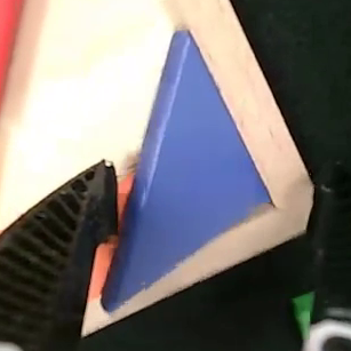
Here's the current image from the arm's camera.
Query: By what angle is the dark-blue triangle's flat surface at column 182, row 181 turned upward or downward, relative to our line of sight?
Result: Downward by 25°
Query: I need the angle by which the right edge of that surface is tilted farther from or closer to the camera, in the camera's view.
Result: Farther from the camera by 16°
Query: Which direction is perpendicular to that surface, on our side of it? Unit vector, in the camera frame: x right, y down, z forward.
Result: x=0.24, y=0.40, z=-0.89
